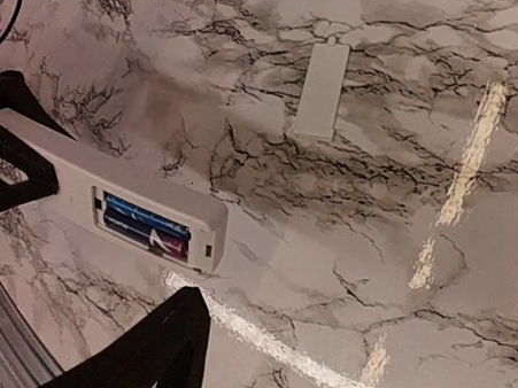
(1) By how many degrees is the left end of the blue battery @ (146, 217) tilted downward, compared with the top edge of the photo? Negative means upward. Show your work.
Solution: Ends: left (103, 197); right (191, 236)
Result: -24
